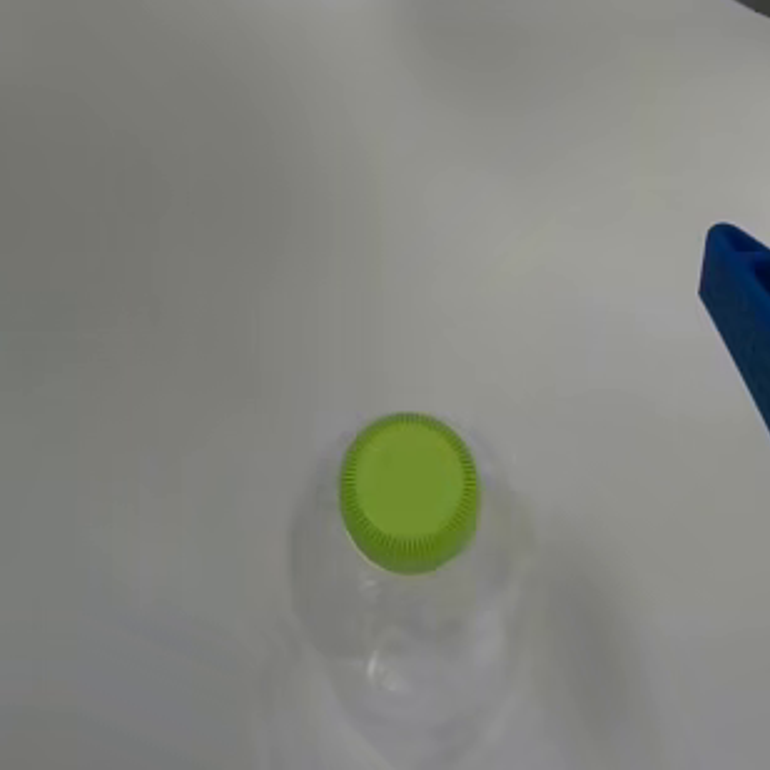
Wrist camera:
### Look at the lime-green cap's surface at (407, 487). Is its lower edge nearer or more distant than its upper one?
Nearer

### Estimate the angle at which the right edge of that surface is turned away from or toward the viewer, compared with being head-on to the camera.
2 degrees toward

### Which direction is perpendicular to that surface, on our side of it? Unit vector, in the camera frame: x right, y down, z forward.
[-0.05, -0.36, -0.93]

